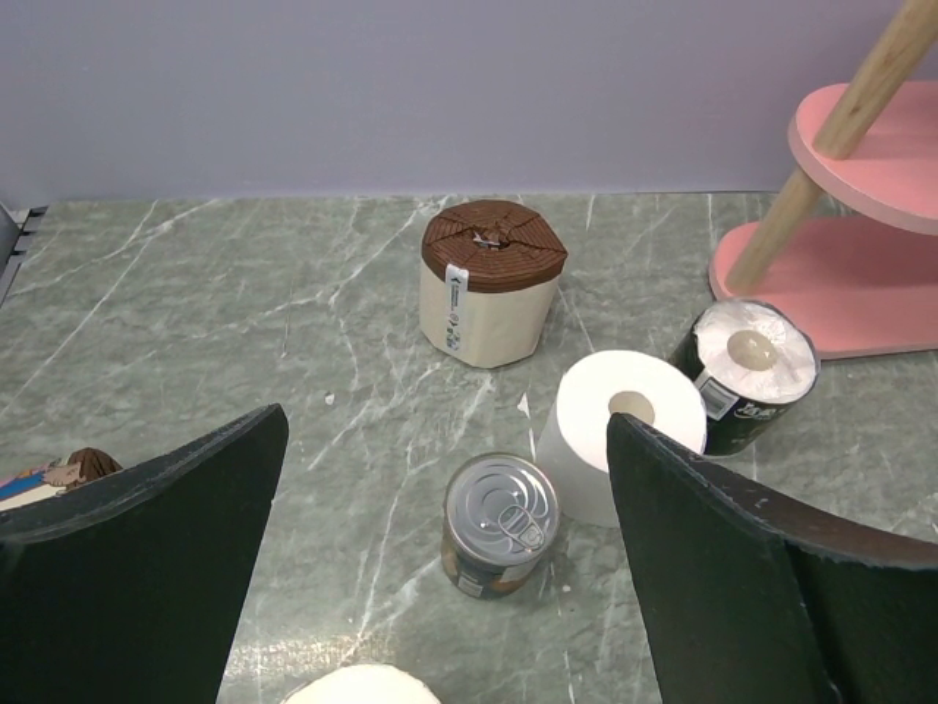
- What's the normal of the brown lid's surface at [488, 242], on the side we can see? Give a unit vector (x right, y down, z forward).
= x=0.11, y=-0.61, z=-0.79
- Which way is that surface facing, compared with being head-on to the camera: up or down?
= up
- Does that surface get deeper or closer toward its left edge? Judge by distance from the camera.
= closer
